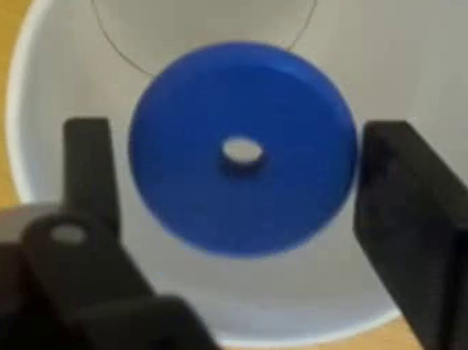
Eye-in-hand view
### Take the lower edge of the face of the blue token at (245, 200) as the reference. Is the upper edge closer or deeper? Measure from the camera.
closer

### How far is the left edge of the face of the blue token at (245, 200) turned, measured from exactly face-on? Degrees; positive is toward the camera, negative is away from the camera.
-4

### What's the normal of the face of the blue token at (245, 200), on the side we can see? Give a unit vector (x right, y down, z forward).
x=-0.07, y=0.40, z=-0.91

